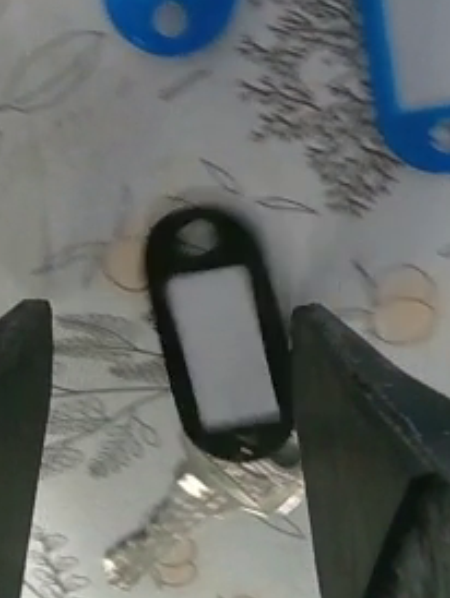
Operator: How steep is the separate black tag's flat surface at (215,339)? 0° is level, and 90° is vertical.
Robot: 0°
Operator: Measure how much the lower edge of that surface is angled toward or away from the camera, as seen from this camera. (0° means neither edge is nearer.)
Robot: away from the camera by 25°
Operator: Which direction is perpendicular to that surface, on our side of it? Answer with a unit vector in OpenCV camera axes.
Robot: x=-0.06, y=0.37, z=-0.93
